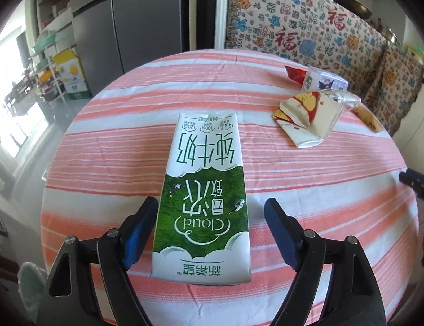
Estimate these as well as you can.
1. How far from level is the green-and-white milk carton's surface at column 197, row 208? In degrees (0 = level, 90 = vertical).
3 degrees
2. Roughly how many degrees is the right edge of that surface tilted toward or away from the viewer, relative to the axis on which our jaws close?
toward the viewer by 1 degree
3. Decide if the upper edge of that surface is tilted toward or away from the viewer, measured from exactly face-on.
away from the viewer
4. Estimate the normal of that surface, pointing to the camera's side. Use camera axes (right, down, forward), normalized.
[-0.01, -0.59, -0.80]
